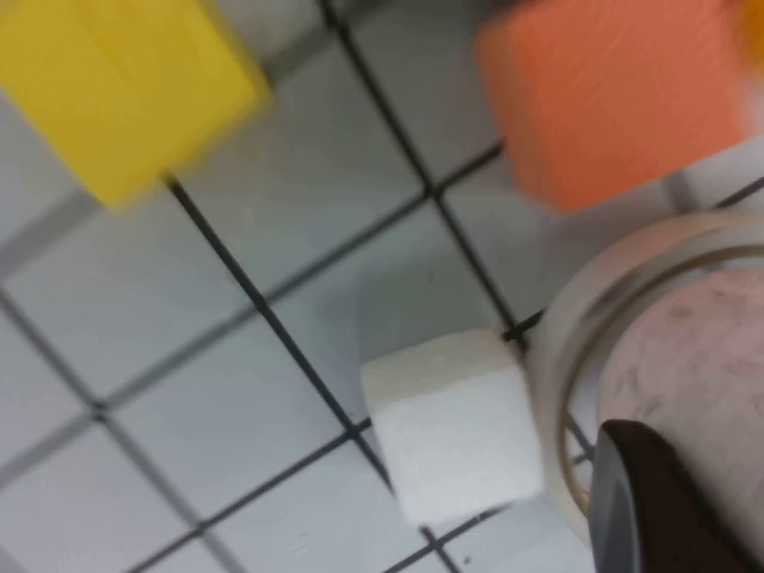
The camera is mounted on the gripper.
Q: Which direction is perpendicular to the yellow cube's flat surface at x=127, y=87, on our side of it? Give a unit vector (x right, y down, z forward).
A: (0.06, 0.37, -0.93)
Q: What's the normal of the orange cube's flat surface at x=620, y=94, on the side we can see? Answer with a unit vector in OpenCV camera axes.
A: (0.01, 0.33, -0.94)
